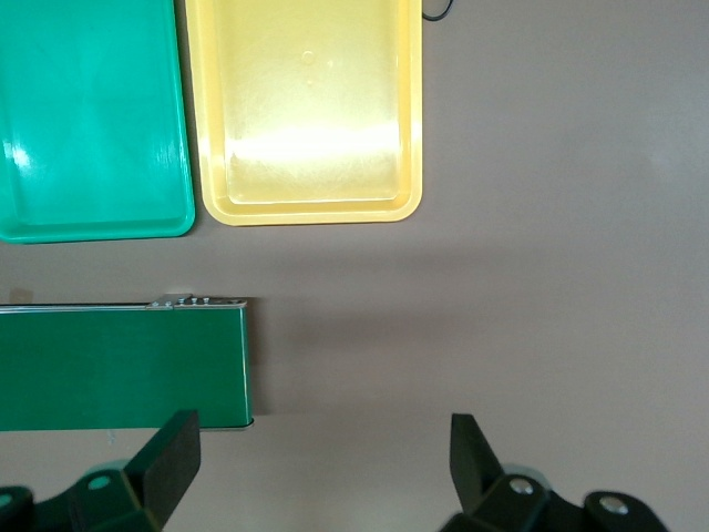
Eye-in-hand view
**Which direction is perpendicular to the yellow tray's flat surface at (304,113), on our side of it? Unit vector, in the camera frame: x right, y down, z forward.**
(0.01, 0.18, -0.98)

